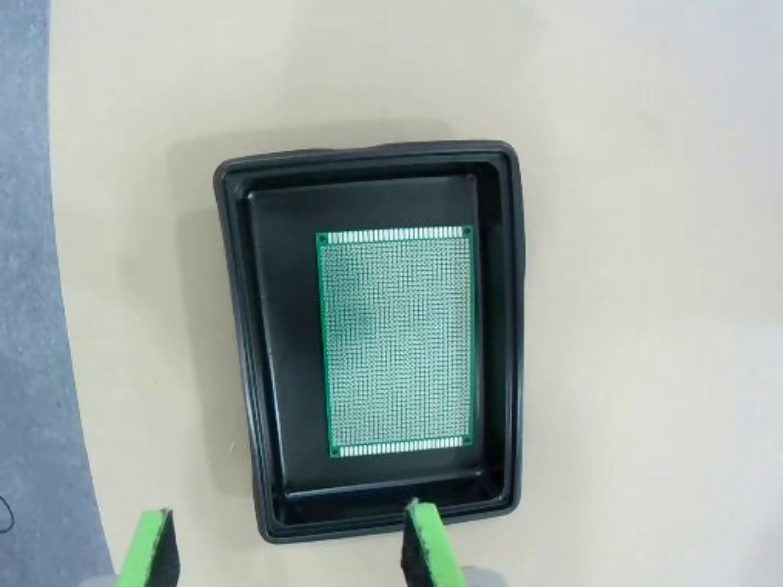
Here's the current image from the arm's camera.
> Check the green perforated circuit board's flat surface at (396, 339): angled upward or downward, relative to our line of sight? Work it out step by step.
Normal (right, down, forward): (0.16, 0.15, -0.98)
Result: down
